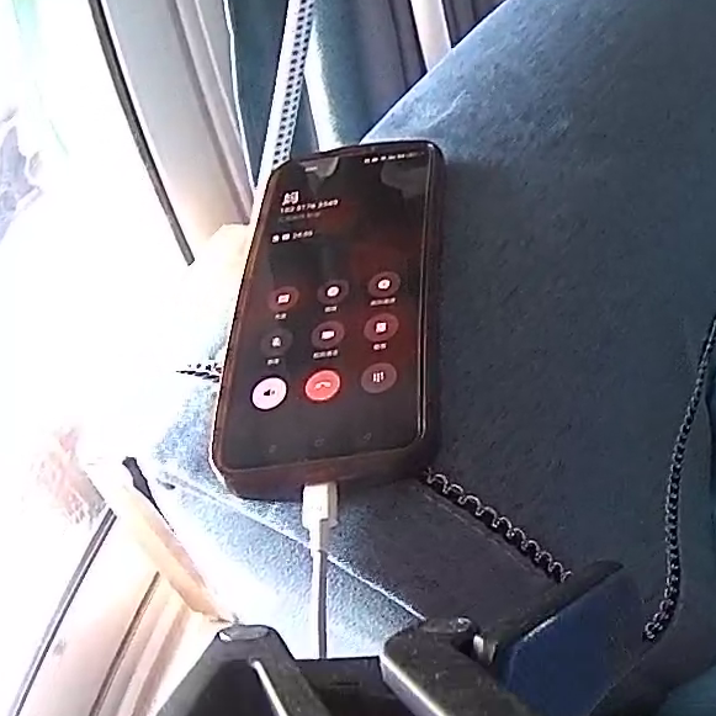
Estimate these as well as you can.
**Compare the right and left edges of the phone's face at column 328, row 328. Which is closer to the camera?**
The right edge

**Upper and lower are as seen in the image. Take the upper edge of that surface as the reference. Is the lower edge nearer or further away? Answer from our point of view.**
Nearer

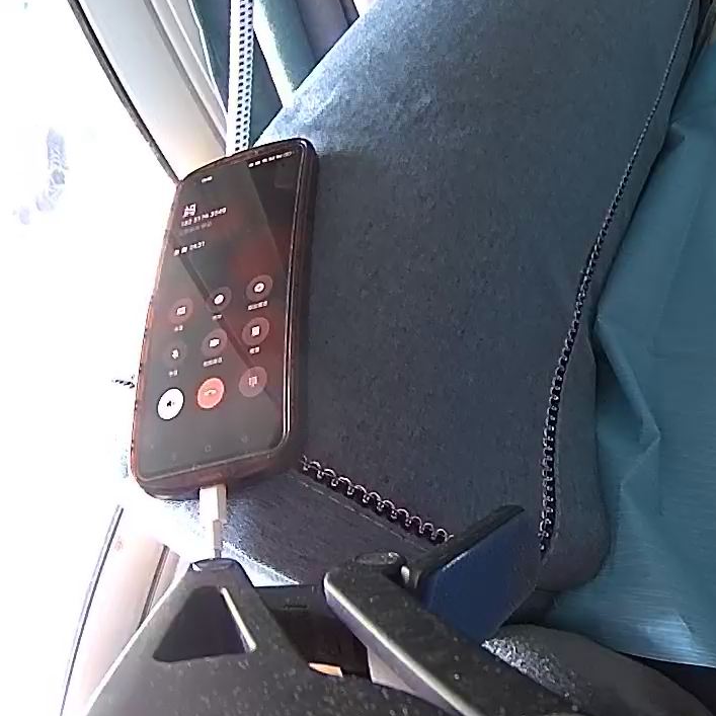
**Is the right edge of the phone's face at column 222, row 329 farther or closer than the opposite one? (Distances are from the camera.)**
Closer

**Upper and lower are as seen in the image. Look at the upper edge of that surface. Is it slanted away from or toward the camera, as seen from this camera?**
Away from the camera

